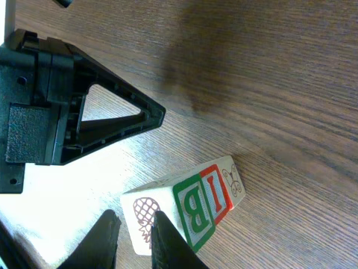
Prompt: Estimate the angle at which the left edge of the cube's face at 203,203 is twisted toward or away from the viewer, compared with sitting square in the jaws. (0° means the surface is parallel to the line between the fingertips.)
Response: toward by 47 degrees

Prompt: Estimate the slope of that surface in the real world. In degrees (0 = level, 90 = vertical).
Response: 90 degrees

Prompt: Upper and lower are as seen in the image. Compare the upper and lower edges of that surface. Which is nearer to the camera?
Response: lower

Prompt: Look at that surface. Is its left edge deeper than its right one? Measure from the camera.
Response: no

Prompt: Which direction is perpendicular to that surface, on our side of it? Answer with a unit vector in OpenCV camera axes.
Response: (0.83, -0.33, -0.45)

